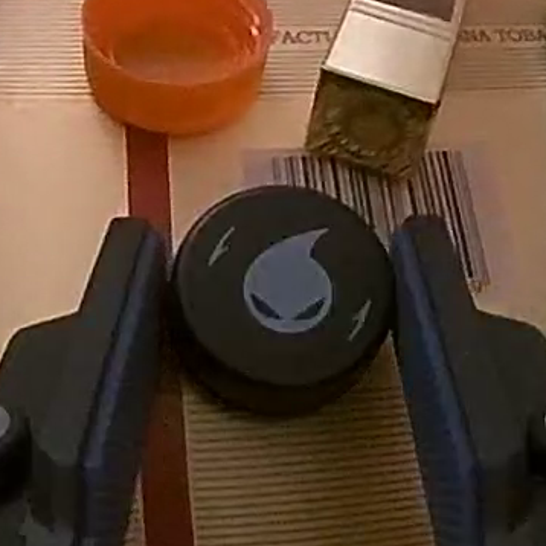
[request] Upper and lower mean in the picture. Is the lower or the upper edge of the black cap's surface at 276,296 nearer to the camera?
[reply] lower
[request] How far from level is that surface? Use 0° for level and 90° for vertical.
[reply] 14°
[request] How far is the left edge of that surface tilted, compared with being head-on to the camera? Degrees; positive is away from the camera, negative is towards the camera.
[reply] -1
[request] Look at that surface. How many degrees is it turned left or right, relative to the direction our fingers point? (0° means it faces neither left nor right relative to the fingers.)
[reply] 1° right
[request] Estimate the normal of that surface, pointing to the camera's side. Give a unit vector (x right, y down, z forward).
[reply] x=0.02, y=-0.23, z=-0.97
